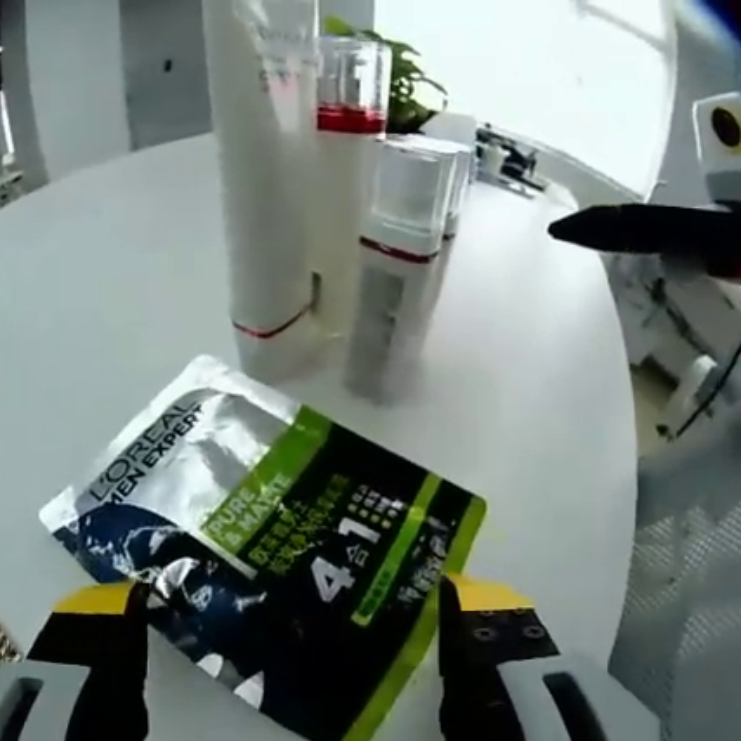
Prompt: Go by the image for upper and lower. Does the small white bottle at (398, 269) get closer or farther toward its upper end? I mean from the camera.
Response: closer

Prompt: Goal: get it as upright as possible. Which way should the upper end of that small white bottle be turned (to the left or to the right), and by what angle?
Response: turn it 1° to the right

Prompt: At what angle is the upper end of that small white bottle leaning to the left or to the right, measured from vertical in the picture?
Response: 10° to the right

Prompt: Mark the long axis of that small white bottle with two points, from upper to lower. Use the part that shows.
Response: (417, 140) and (372, 399)

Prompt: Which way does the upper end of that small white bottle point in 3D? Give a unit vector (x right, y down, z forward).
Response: [0.15, -0.74, -0.66]

